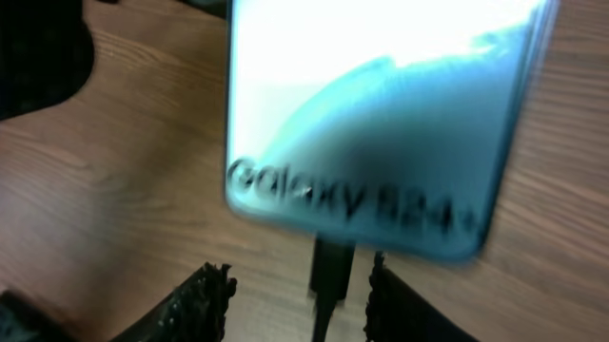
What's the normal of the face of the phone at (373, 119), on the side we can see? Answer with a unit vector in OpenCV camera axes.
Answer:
[-0.37, 0.23, -0.90]
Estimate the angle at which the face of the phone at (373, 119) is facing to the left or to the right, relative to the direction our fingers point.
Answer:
22 deg left
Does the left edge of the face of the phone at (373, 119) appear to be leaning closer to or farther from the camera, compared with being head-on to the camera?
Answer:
Farther
